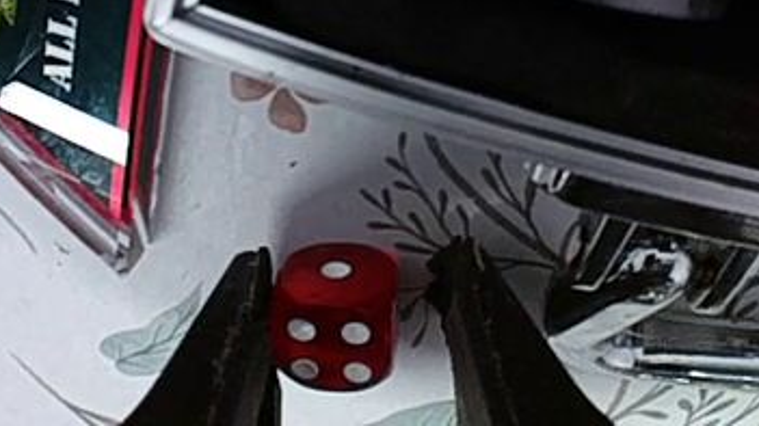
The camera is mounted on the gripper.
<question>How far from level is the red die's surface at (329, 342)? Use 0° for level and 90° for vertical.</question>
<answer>5 deg</answer>
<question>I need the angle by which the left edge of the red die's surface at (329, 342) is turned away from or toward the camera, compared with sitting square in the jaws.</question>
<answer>Away by 3 deg</answer>
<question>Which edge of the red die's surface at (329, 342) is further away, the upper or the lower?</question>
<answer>Lower</answer>
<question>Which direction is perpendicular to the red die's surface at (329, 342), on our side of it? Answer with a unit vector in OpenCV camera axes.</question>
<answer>[-0.01, 0.51, -0.86]</answer>
